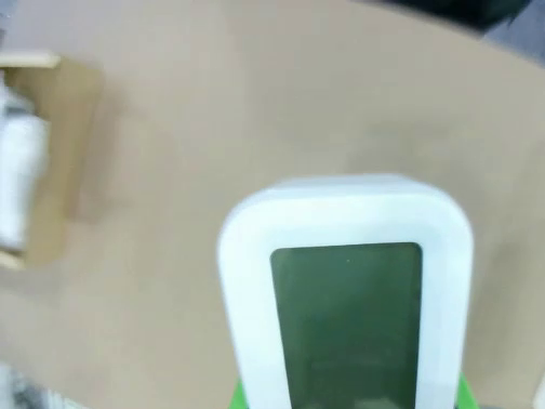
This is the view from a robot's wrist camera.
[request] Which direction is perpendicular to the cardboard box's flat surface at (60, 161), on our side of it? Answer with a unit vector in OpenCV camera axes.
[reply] x=0.95, y=0.27, z=-0.17
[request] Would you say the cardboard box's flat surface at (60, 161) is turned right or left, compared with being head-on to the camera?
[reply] right
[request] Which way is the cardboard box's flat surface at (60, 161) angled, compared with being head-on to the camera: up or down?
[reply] down
